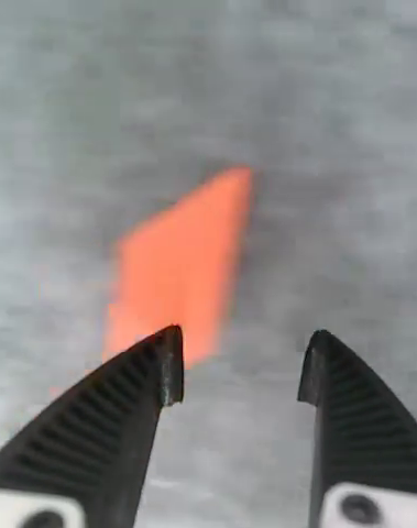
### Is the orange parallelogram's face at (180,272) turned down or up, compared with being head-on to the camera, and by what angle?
Down by 22°

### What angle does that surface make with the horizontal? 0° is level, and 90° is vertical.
1°

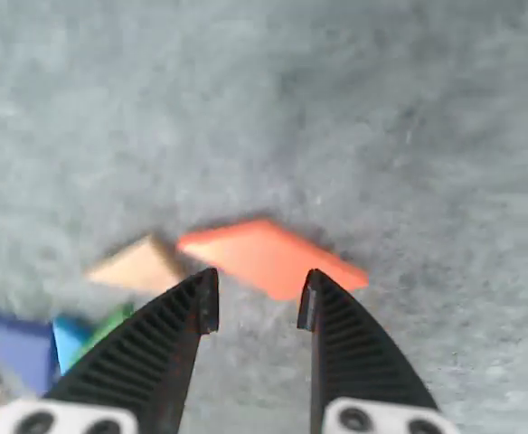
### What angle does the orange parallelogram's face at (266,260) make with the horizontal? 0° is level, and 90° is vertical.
3°

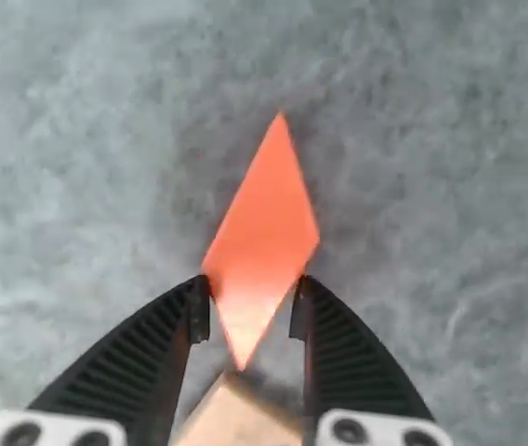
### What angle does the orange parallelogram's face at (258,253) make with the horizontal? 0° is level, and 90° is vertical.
9°

